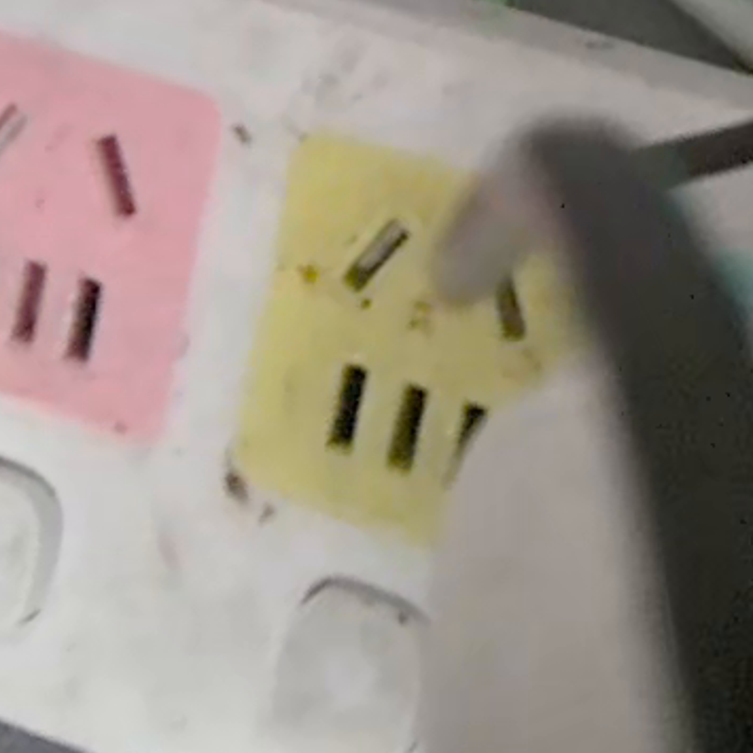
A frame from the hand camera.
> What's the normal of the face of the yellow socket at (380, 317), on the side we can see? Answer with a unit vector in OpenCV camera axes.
(-0.44, 0.23, -0.87)
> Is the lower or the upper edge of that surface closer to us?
upper
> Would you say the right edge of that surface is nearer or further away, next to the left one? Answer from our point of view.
nearer
